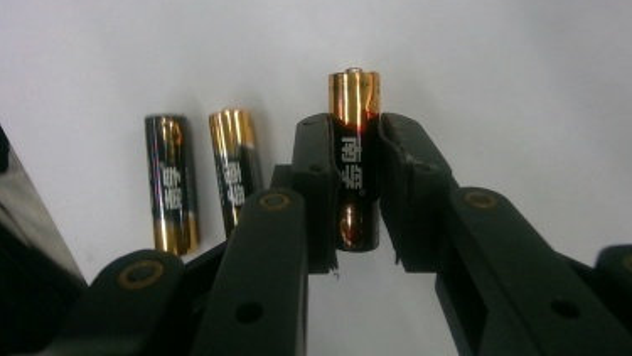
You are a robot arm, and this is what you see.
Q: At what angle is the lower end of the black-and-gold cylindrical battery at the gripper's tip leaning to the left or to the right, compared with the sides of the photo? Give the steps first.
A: Ends: lower 359,250; upper 353,68
Result: to the right by 2°
